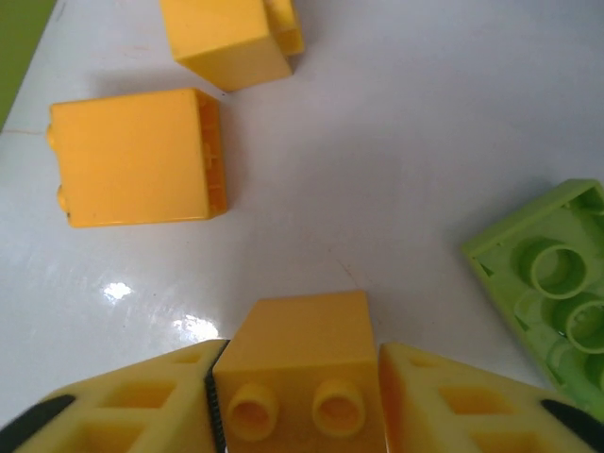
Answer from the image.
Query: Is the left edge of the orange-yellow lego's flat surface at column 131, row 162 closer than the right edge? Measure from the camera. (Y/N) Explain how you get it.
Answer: Normal (right, down, forward): x=-0.11, y=0.16, z=-0.98
Result: N
